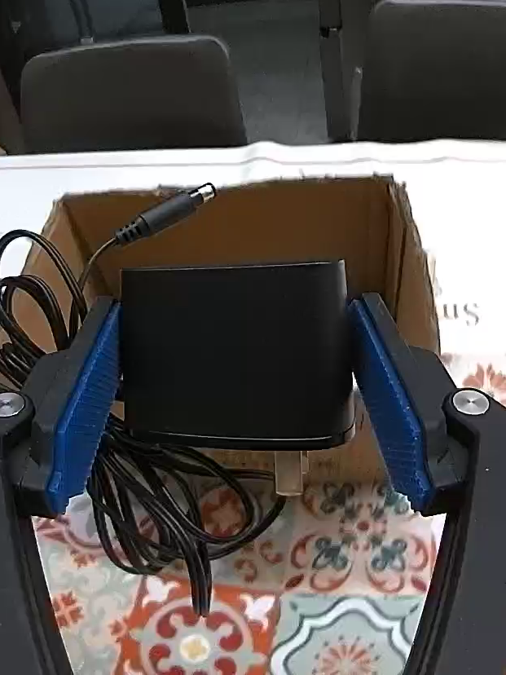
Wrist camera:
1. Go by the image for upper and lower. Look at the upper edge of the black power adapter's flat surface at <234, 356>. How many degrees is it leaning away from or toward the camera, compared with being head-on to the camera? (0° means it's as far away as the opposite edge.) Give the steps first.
Normal (right, down, forward): (-0.14, 0.03, -0.99)
Result: 4 deg toward
